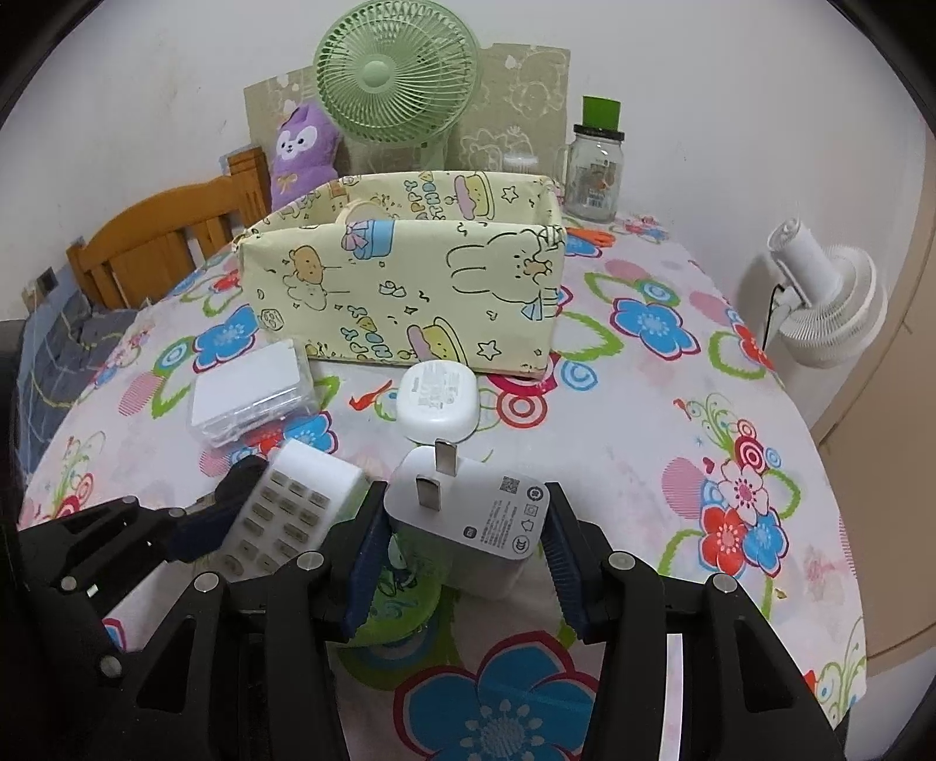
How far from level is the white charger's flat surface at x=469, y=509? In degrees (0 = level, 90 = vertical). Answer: 3°
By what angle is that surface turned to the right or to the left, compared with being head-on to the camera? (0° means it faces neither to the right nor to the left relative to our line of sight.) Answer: 1° to the left
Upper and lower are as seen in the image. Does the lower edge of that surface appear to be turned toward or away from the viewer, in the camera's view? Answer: toward the viewer
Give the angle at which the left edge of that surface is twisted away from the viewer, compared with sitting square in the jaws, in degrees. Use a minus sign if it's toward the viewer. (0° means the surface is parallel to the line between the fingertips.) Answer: 1
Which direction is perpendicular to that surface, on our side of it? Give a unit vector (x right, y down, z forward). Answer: [-0.01, -0.69, -0.73]
